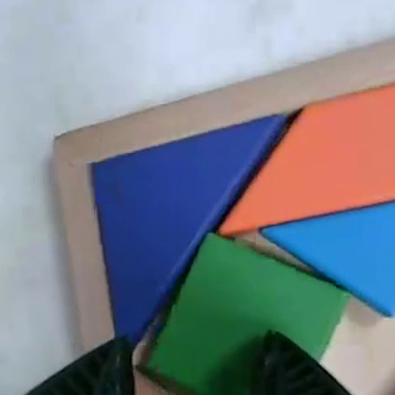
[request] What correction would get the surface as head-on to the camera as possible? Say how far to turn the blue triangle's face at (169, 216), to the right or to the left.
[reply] Turn it right by 13°
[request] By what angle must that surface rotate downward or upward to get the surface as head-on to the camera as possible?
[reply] Turn it down by 8°
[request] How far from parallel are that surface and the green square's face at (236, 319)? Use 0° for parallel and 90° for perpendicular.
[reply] 2°
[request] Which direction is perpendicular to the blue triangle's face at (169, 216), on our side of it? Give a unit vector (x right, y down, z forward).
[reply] [-0.18, -0.16, -0.97]
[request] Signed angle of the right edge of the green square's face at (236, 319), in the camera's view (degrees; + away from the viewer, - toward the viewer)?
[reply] -5
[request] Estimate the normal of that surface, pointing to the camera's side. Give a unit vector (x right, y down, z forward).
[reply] [-0.16, -0.19, -0.97]
